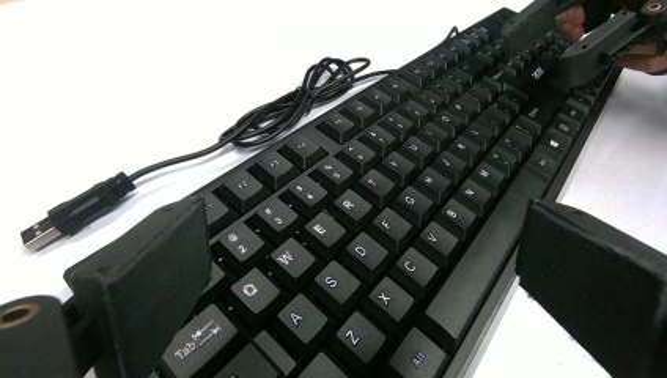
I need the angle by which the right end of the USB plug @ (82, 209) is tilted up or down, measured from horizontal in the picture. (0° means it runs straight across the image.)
31° up
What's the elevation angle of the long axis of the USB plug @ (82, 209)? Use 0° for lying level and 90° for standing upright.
6°
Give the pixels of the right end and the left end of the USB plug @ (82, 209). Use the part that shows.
(131, 180) and (24, 244)
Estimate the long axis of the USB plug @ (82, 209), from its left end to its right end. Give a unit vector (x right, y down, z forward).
x=0.67, y=-0.58, z=0.46
